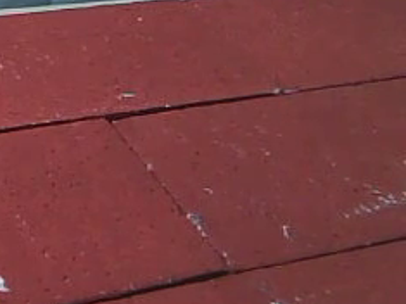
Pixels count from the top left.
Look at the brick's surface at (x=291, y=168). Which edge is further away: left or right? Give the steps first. Normal (right, down, forward): x=0.27, y=-0.76, z=-0.59
Result: Right.
